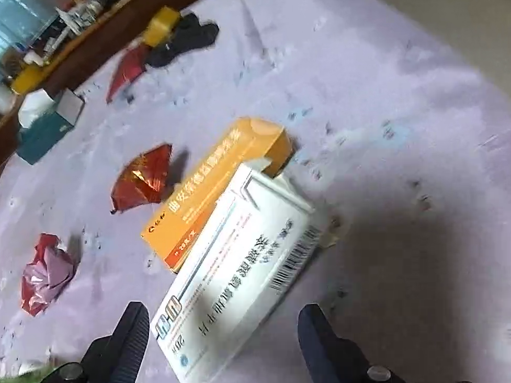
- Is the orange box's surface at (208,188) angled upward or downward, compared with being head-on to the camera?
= Upward
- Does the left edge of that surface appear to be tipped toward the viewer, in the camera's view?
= No
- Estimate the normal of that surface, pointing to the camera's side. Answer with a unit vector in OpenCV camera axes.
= (-0.45, -0.51, -0.73)
